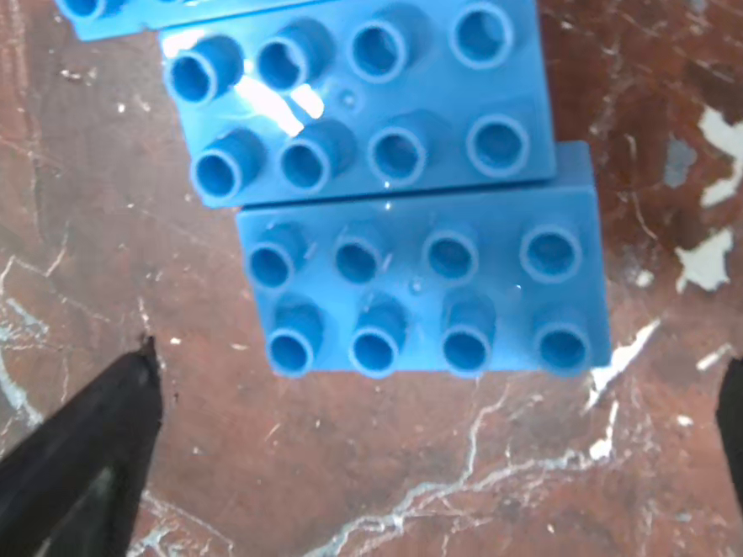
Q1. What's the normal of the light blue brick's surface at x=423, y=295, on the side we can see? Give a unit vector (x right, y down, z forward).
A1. x=-0.29, y=0.55, z=-0.79

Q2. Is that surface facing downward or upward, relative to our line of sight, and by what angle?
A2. 36° down

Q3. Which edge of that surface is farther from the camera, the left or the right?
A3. left

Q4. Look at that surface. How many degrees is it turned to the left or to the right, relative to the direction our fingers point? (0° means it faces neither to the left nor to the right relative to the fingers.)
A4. 13° left

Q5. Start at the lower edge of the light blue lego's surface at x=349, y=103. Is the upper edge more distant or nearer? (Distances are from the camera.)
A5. nearer

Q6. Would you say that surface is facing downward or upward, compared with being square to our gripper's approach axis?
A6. up

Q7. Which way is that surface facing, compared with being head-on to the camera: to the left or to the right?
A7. left

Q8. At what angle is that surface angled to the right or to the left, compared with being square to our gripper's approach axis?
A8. 12° left

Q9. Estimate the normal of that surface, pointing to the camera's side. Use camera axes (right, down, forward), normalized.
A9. x=-0.29, y=0.55, z=-0.78

